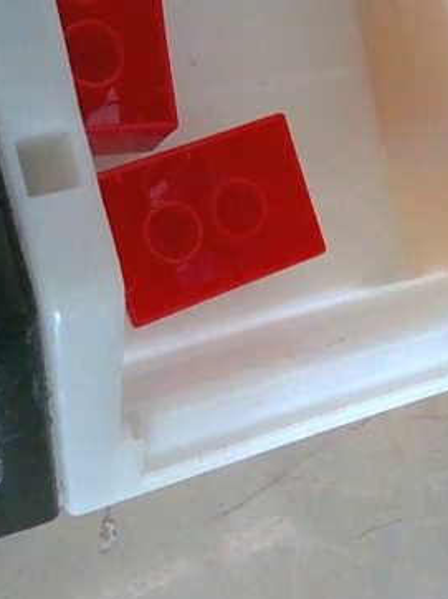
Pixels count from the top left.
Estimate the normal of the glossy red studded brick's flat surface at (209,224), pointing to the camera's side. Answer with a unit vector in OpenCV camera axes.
(0.45, -0.01, -0.90)

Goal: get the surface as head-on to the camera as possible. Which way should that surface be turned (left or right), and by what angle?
Turn it left by 25°

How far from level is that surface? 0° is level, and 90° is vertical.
4°

